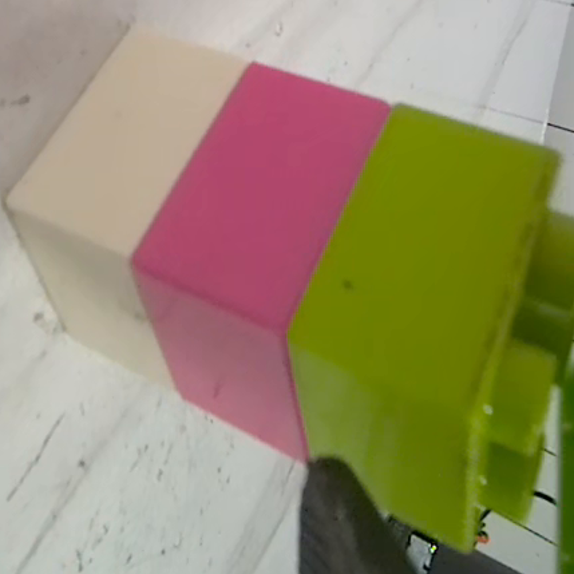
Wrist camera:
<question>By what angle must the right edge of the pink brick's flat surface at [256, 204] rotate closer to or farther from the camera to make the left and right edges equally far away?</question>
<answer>Turn it 4 degrees farther from the camera.</answer>
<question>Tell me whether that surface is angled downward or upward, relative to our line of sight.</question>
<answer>Up.</answer>
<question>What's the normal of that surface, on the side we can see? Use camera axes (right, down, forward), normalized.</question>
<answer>x=-0.03, y=-0.45, z=-0.89</answer>
